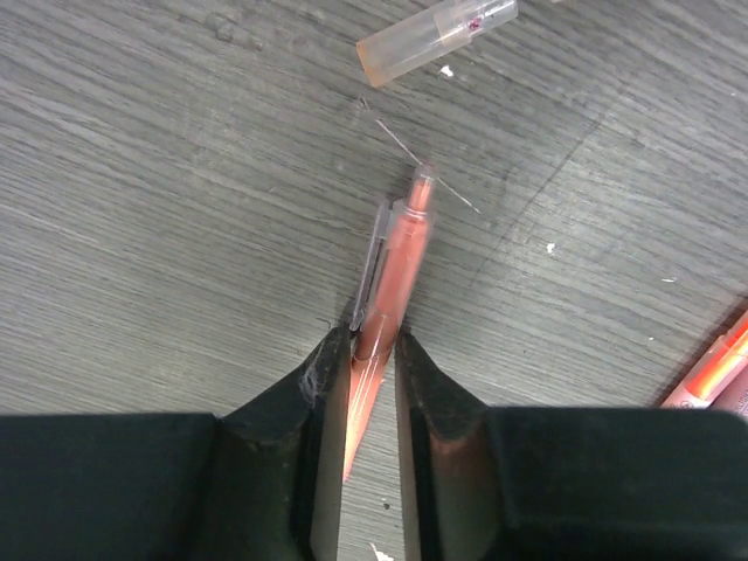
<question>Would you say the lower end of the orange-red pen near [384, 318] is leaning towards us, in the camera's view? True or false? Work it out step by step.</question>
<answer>Ends: lower [339, 477]; upper [427, 165]
Axis, upper to lower (right, down, forward): [-0.21, 0.83, 0.52]
Result: false</answer>
